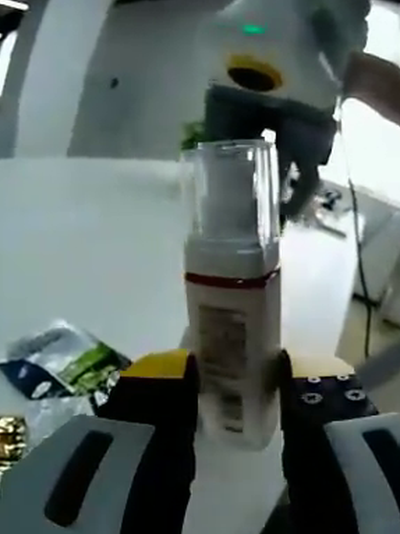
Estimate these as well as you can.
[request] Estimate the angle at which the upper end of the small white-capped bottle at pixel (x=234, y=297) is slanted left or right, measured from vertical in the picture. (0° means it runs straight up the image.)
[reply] left by 2 degrees
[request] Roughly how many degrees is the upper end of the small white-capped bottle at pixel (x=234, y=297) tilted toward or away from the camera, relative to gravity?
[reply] away from the camera by 1 degree
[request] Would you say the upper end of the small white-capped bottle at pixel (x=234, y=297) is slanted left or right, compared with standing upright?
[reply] left
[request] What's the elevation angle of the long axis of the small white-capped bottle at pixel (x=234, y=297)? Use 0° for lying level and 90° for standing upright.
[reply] 72 degrees
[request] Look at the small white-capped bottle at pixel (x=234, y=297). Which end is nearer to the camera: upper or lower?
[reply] the upper end
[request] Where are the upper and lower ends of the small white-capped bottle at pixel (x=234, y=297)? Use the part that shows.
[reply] (x=228, y=141) and (x=239, y=450)
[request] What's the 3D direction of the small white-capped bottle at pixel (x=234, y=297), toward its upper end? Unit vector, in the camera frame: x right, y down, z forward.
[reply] x=-0.07, y=-0.94, z=-0.35
